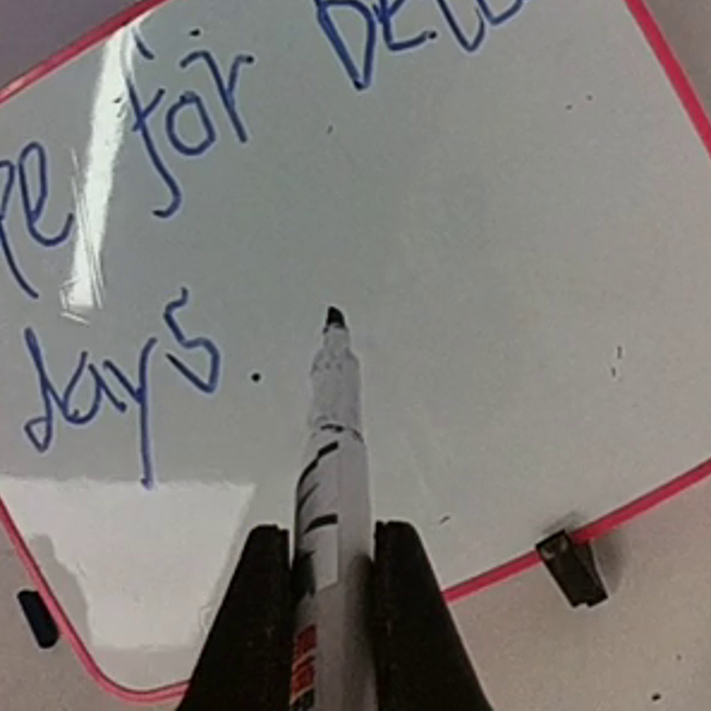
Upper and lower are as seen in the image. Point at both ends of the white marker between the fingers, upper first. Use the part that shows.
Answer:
[340, 310] and [327, 710]
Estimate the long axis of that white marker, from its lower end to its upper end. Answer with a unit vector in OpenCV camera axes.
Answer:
x=0.00, y=-0.51, z=0.86
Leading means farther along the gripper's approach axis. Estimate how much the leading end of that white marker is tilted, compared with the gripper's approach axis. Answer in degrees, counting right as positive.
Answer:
1
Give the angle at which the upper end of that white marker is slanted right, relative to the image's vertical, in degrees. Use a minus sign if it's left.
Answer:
2
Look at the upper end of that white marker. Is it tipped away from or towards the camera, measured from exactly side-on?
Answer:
away
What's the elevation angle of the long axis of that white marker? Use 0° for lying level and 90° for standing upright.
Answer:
25 degrees
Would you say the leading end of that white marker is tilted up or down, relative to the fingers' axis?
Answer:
down
